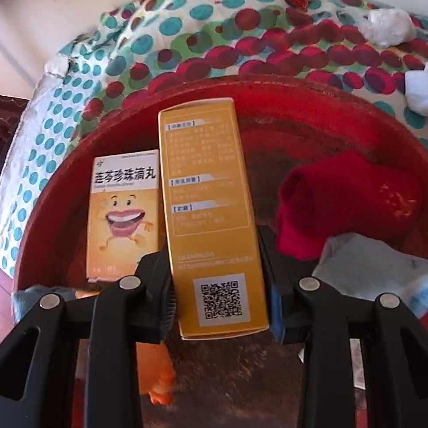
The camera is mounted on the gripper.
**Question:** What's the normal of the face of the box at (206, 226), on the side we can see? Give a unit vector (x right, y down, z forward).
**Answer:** x=-0.07, y=-0.13, z=-0.99

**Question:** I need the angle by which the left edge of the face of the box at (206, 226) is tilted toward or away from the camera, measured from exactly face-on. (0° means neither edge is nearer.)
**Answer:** Away by 6 deg

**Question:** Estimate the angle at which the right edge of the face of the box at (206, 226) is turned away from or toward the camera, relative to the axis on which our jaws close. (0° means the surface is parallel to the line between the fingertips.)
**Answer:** Toward by 4 deg

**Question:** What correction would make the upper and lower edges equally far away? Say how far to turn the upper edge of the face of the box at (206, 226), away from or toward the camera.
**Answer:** Turn it toward the camera by 5 deg

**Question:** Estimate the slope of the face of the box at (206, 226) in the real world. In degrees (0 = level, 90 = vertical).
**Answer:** 7 deg

